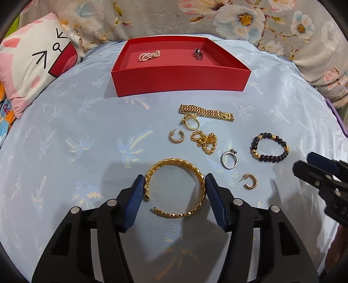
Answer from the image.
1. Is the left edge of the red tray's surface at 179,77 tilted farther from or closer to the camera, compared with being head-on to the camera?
Closer.
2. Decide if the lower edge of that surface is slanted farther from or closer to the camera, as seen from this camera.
Farther.
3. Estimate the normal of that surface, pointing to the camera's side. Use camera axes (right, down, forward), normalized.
(0.16, 0.83, -0.53)
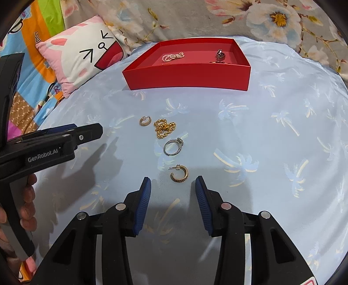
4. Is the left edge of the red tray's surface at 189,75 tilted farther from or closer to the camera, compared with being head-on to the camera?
Farther.
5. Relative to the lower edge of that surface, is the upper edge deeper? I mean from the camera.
No.
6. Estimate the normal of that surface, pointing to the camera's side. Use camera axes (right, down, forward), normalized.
(-0.24, 0.82, -0.52)
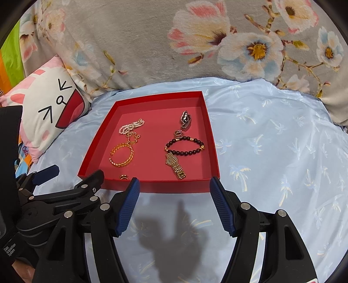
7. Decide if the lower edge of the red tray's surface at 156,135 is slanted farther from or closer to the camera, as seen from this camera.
Closer.
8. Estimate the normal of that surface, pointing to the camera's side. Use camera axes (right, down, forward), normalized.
(-0.12, -0.66, -0.75)
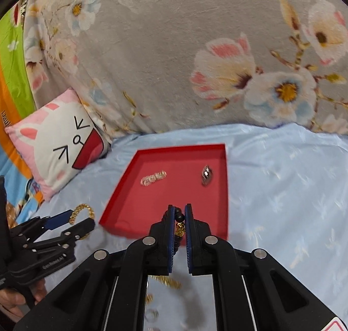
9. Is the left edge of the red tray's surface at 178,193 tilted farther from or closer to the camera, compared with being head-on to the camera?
Farther.
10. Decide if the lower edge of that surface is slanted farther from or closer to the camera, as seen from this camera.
Closer.
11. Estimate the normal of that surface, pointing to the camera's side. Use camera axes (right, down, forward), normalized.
(-0.23, -0.74, -0.63)
